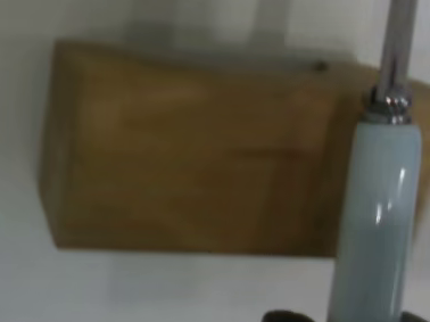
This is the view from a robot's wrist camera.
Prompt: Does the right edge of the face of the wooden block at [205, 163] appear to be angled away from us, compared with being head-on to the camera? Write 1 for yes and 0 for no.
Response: 1

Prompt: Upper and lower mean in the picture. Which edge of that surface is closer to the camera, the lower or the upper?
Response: Upper

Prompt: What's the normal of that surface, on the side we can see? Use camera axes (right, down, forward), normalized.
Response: (0.31, 0.22, -0.93)

